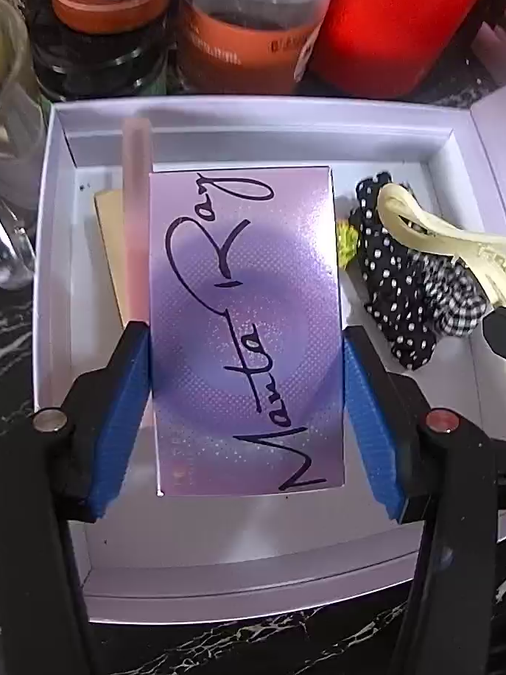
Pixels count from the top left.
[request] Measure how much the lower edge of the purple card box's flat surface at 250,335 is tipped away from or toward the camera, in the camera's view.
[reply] 3° away from the camera
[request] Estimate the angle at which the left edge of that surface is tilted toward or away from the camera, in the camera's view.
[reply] 3° toward the camera
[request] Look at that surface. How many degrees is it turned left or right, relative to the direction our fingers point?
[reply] 1° right
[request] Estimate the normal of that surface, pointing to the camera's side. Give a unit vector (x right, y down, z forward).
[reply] (0.06, 0.05, -1.00)
